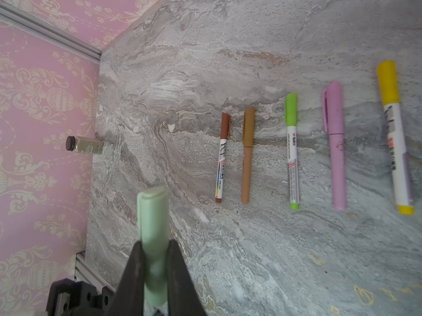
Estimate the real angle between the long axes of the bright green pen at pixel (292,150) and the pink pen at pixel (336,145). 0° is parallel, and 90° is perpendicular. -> 1 degree
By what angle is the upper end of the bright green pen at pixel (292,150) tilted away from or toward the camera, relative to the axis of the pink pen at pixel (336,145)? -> 0 degrees
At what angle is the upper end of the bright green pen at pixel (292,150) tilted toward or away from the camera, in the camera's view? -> 6 degrees away
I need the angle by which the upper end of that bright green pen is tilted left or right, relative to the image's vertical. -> 2 degrees left
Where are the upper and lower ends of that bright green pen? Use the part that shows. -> (290,93) and (294,209)
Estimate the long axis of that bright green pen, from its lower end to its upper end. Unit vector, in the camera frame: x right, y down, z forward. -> (0.02, -1.00, 0.06)
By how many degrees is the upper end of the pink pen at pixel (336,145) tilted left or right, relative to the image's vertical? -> 5 degrees left
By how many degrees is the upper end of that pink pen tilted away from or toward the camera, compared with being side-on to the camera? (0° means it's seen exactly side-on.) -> 7 degrees away
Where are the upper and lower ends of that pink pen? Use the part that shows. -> (330,82) and (342,211)
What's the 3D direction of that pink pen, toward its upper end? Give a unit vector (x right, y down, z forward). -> (0.00, -1.00, 0.07)
